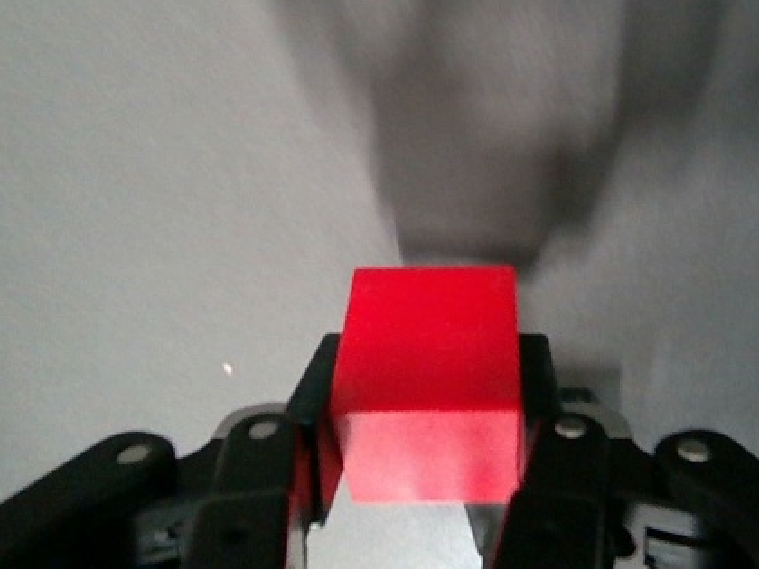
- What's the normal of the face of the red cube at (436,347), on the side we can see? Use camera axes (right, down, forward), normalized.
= [-0.11, -0.60, -0.79]
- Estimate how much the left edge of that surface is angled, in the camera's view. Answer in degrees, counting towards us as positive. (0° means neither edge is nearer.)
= -3
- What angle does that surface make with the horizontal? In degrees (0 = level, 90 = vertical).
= 86 degrees.
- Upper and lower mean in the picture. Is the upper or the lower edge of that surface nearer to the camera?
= Lower.
